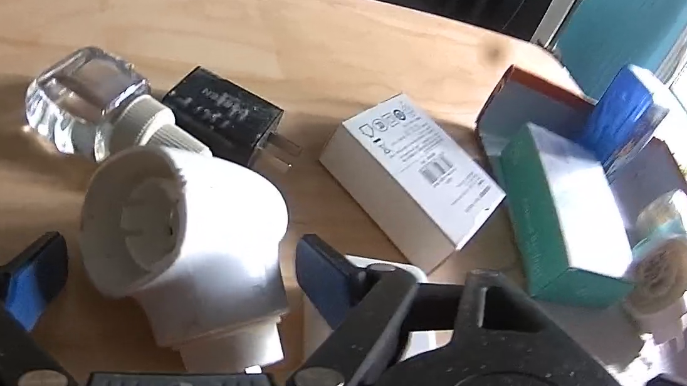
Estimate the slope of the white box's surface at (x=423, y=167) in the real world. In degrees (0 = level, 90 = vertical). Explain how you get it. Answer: Normal (right, down, forward): [0.42, -0.59, -0.69]
Up: [0.41, -0.58, -0.70]
Result: 1 degree
